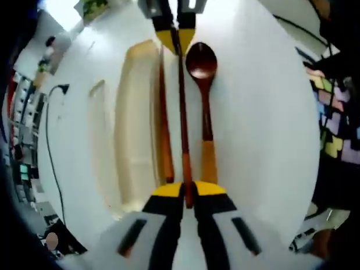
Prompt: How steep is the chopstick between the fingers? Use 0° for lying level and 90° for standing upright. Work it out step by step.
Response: Ends: upper x=180, y=47; lower x=189, y=208
Axis, lower to upper (right, down, forward): [-0.05, -0.98, 0.18]
Up: [-0.24, -0.13, -0.96]
Result: 1°

